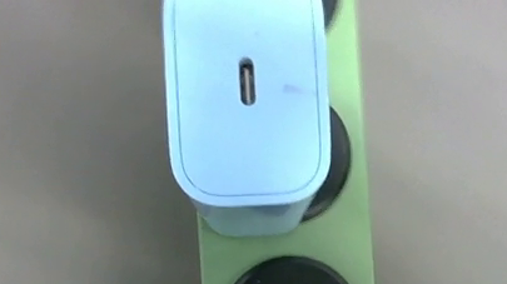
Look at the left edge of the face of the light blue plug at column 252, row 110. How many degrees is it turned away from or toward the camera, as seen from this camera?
4° toward.
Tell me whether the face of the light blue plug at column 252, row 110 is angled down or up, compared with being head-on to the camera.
Up.
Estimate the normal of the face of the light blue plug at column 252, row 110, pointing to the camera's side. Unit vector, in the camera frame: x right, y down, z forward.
[0.07, -0.26, -0.96]
